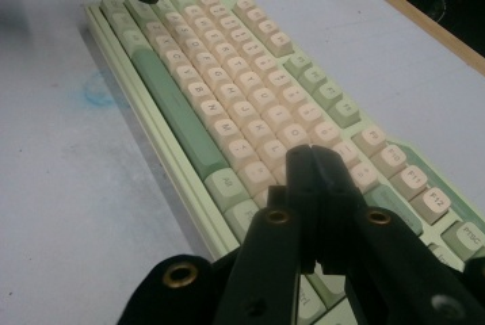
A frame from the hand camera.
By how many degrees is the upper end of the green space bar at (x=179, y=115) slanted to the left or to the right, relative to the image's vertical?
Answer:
to the left by 31 degrees
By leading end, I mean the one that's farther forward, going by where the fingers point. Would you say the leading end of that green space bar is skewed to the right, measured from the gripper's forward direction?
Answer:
no
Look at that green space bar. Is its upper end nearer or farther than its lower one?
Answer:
farther
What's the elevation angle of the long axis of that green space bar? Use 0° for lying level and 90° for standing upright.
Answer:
0 degrees
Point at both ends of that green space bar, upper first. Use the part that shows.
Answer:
(x=139, y=49) and (x=214, y=173)
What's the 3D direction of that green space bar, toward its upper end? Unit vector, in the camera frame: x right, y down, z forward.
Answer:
[-0.49, -0.74, 0.46]
